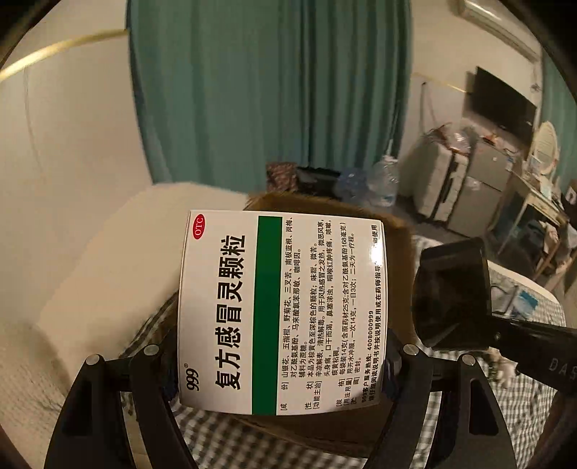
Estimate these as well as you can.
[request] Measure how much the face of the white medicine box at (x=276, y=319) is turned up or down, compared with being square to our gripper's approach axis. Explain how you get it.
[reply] Normal (right, down, forward): [0.09, -0.32, -0.94]
Fingers: [-0.05, -0.21, 0.98]
Result: up by 31 deg
